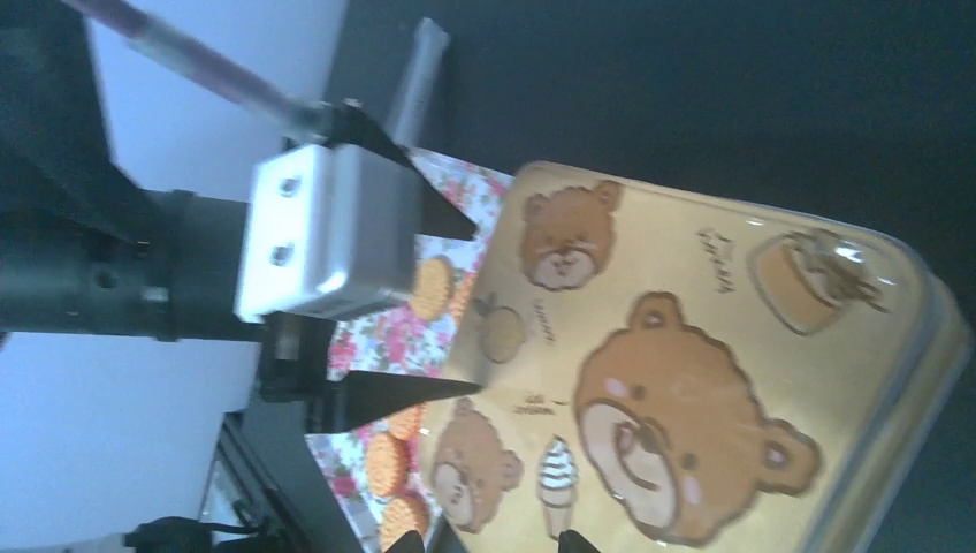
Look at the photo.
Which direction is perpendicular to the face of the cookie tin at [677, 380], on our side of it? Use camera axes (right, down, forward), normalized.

x=-0.76, y=-0.21, z=-0.62

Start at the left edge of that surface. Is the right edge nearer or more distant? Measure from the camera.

nearer

